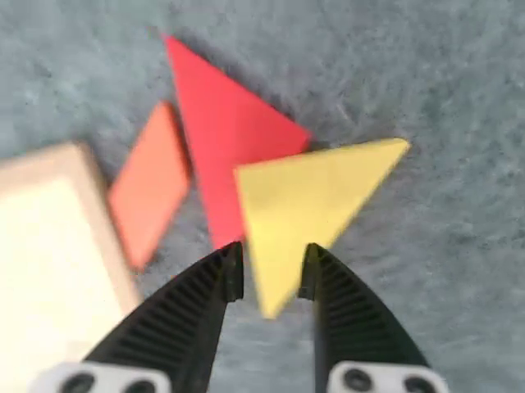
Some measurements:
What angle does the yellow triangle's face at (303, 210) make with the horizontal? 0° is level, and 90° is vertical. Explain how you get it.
Normal (right, down, forward): (-0.04, 0.24, -0.97)
Up: (-0.10, 0.18, -0.98)
Result: 5 degrees
